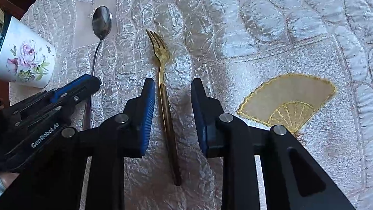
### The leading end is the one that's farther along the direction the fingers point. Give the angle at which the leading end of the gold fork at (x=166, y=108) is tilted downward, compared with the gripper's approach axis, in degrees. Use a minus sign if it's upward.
-46

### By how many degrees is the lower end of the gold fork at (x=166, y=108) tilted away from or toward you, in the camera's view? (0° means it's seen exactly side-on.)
9° toward.

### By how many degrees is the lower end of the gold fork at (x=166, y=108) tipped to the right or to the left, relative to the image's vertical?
7° right.

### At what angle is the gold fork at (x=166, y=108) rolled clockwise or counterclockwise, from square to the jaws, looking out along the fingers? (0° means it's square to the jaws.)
10° CCW.

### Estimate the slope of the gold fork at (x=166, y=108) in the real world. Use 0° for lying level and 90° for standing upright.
0°.

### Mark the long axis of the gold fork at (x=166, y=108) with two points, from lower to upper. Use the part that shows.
(x=176, y=186) and (x=157, y=28)

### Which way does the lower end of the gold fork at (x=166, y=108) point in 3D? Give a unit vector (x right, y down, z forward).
(0.15, 0.98, -0.13)

